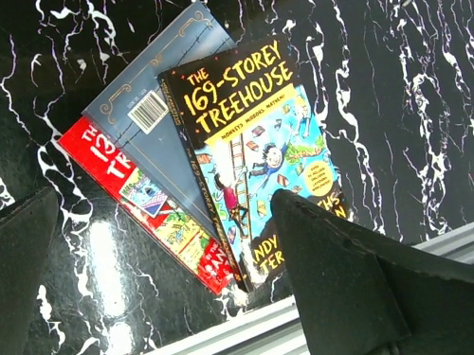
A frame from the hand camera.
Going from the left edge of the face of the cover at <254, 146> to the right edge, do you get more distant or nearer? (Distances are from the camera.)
more distant

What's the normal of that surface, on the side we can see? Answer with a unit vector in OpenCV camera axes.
x=0.52, y=0.00, z=-0.85

